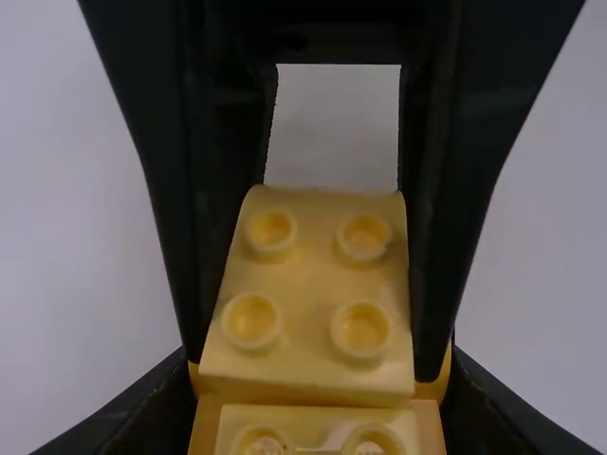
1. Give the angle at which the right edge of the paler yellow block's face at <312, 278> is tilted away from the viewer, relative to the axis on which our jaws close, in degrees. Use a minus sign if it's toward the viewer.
-1
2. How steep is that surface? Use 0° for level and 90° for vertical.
5°
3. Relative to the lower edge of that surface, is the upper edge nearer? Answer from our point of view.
no
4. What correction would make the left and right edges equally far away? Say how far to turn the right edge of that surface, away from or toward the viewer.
turn it away from the viewer by 1°
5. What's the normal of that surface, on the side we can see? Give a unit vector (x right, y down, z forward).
x=-0.04, y=-0.52, z=-0.85
